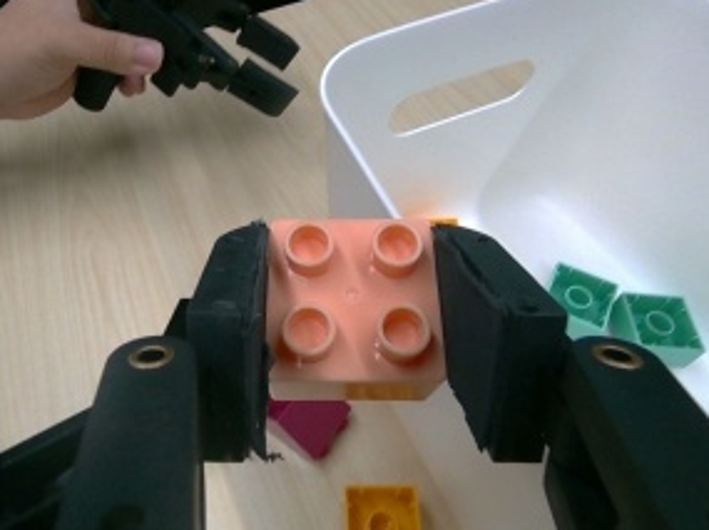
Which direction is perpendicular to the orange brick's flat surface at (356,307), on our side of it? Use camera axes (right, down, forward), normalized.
(0.07, -0.37, -0.93)

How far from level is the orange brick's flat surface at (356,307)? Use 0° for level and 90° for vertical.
12 deg.

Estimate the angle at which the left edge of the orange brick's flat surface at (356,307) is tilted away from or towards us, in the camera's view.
4 deg towards.

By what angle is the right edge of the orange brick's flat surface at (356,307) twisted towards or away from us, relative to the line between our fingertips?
2 deg towards.

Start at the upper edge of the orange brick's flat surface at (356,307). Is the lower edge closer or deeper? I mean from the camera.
Closer.

